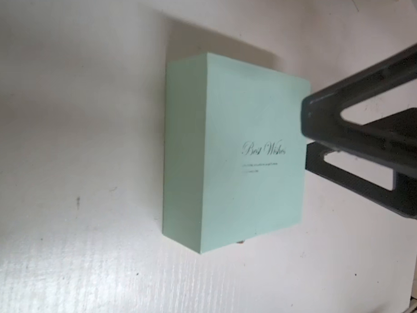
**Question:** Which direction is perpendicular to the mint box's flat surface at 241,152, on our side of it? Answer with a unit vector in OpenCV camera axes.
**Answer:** (0.62, 0.08, -0.78)

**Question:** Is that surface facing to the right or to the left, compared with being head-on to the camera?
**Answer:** right

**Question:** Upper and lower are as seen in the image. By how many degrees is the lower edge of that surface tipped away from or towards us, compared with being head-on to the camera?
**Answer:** away by 6 degrees

